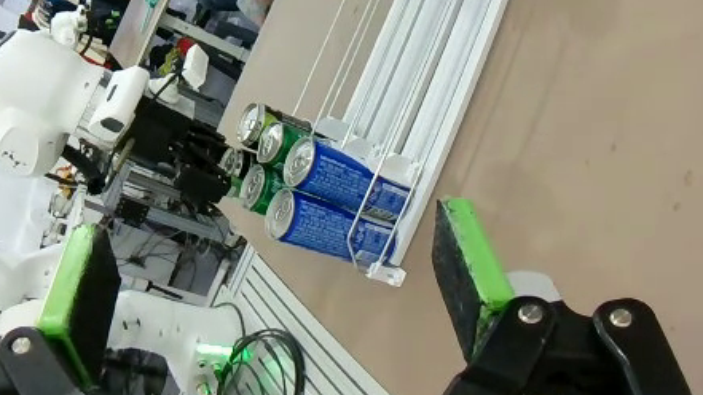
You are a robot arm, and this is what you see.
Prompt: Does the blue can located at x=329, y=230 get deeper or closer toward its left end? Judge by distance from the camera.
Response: Closer

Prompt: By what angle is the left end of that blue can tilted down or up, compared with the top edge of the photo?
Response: Up by 18 degrees

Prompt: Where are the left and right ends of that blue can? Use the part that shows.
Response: x=267, y=209 and x=392, y=251

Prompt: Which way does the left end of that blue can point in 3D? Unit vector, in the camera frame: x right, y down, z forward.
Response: (-0.80, -0.30, -0.51)

